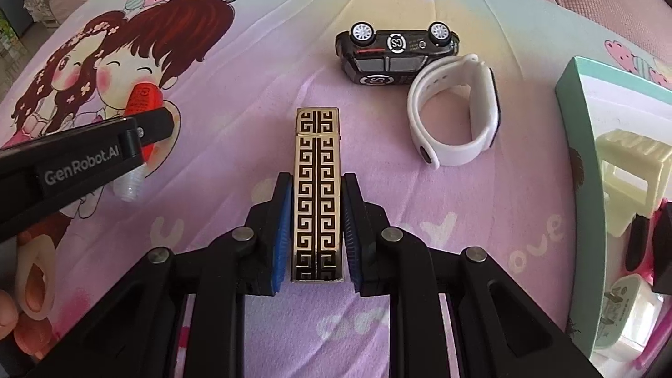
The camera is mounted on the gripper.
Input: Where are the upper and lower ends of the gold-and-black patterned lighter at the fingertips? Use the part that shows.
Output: (318, 107) and (315, 281)
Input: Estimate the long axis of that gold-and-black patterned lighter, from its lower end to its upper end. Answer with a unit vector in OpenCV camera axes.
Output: x=-0.02, y=-0.92, z=0.39
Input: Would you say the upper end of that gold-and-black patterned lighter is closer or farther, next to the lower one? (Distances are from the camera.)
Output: Farther
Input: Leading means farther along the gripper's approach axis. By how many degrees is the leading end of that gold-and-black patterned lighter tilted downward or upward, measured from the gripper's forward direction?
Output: 36° up
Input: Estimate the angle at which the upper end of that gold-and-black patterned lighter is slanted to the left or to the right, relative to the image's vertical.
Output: 1° right
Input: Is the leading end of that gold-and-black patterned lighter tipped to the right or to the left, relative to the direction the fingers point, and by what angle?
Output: 1° right
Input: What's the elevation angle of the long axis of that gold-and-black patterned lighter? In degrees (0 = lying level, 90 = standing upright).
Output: 4°
